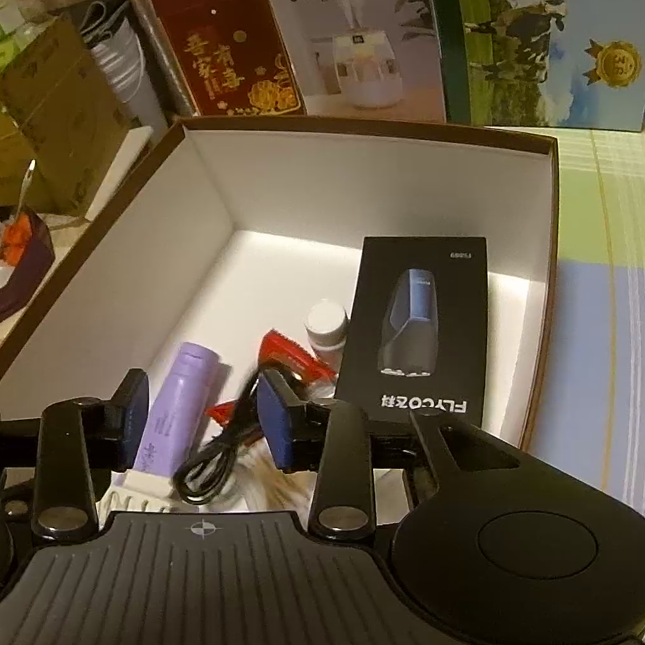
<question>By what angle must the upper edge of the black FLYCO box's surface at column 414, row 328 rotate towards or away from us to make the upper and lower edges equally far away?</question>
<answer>turn it 31° towards us</answer>
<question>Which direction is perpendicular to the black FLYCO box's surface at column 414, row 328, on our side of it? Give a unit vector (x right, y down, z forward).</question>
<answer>[-0.20, -0.53, -0.83]</answer>
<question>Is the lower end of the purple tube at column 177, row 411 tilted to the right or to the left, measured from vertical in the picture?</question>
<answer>to the left</answer>
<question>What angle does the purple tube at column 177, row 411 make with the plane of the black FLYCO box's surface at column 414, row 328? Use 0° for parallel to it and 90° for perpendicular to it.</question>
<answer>9°</answer>
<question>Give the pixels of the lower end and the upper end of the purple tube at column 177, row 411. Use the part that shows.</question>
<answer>column 153, row 476 and column 201, row 346</answer>
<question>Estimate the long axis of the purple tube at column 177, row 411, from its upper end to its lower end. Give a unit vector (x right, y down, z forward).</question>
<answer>[-0.25, 0.91, -0.33]</answer>
